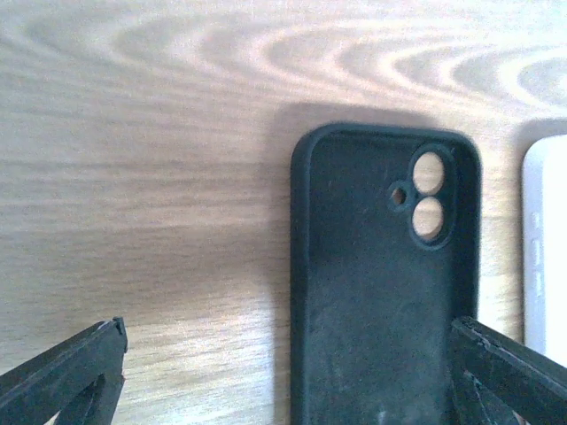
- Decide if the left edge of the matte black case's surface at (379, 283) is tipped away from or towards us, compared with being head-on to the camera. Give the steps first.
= Normal (right, down, forward): [0.33, 0.04, -0.94]
Result: towards
